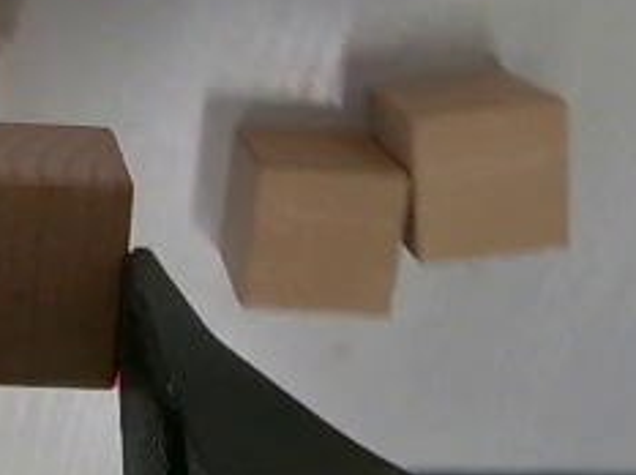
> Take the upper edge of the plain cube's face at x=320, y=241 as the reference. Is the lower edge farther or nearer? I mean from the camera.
Farther.
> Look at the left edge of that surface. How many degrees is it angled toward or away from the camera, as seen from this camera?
Toward by 13 deg.
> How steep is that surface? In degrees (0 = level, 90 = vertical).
1 deg.
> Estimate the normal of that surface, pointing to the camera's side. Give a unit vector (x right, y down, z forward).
x=0.21, y=0.34, z=-0.92
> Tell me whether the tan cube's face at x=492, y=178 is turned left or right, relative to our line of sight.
Right.
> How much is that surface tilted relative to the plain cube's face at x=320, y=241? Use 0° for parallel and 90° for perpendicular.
1 deg.
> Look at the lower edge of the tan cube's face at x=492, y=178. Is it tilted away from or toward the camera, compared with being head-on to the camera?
Away.
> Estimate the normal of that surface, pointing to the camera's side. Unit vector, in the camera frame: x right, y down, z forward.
x=0.20, y=0.35, z=-0.92
